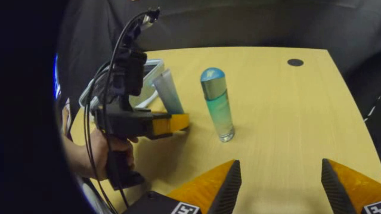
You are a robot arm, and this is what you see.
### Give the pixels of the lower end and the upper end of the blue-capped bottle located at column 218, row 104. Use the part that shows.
column 228, row 141 and column 210, row 67

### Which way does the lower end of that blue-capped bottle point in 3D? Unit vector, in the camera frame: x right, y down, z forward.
(0.25, 0.75, 0.62)

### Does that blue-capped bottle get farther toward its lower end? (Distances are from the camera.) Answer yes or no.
yes

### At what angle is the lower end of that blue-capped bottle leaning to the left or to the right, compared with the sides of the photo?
14° to the right

